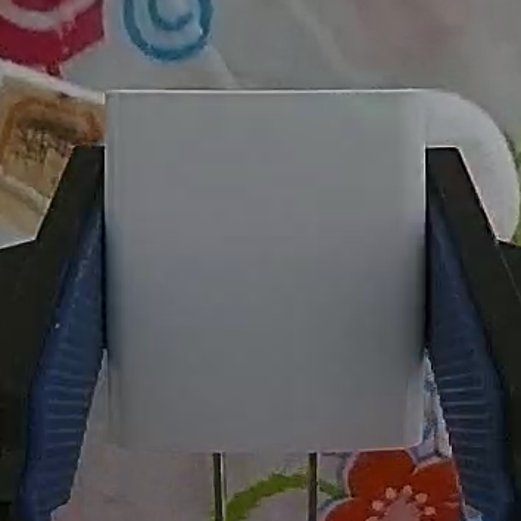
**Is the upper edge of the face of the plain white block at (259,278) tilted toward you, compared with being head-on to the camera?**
yes

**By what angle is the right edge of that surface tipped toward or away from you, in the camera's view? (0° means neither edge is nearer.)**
toward me by 1°

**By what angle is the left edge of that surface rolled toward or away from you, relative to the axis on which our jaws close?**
away from me by 1°

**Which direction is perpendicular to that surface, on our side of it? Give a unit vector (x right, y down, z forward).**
(-0.01, 0.17, -0.99)

